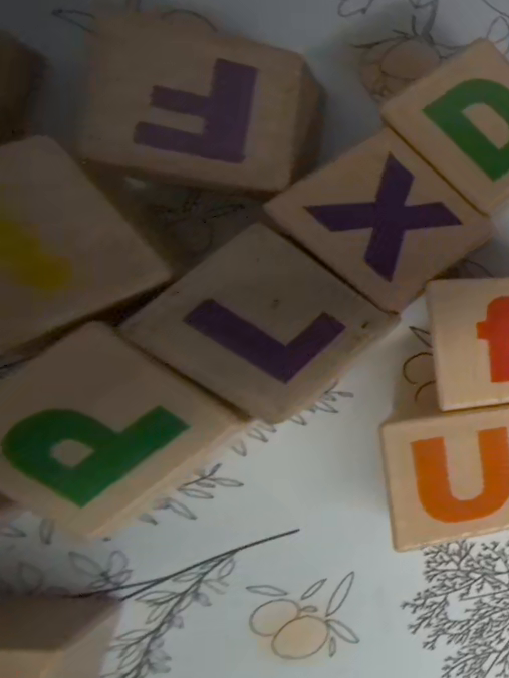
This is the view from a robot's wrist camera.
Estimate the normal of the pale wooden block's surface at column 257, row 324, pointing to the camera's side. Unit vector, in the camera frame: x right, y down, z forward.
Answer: [-0.17, 0.02, -0.98]
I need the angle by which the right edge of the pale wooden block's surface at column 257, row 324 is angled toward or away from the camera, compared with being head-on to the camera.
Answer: 10° toward the camera
